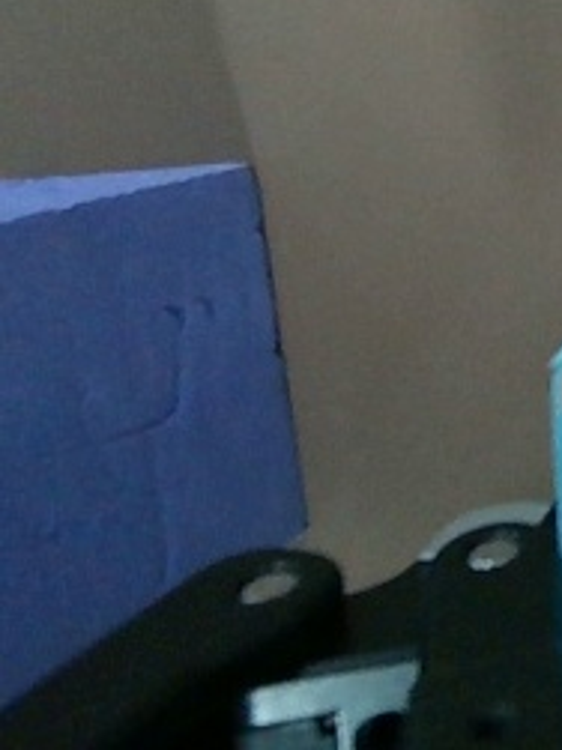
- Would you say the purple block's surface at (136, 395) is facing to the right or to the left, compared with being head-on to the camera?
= Right.
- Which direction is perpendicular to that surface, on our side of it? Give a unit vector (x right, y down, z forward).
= x=0.76, y=-0.01, z=-0.65
